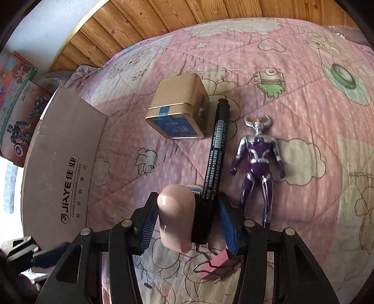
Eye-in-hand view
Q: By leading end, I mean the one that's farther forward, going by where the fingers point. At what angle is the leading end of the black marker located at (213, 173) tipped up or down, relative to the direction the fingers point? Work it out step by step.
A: Ends: upper (224, 98); lower (196, 247)
Axis, lower to upper (right, down, forward): [0.21, -0.94, 0.28]
Fingers: [0.00, -0.21, 0.98]
Result: up by 61°
